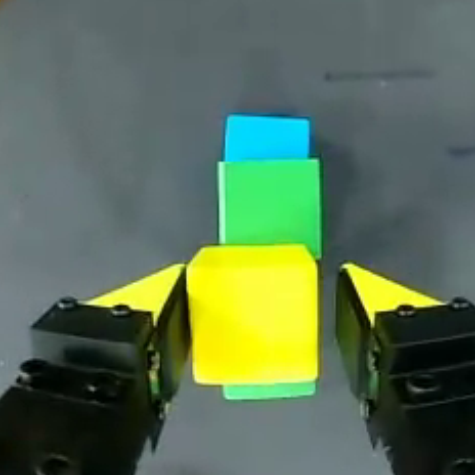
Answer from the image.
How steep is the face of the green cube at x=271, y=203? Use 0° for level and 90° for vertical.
2°
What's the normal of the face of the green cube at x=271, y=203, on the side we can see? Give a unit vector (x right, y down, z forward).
x=-0.04, y=0.20, z=-0.98
